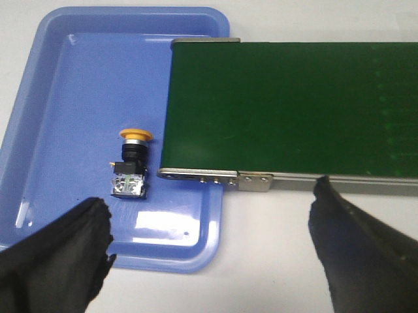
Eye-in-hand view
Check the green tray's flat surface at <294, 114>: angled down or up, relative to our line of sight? up
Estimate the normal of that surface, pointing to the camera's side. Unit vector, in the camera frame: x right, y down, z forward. (-0.08, -0.32, -0.95)
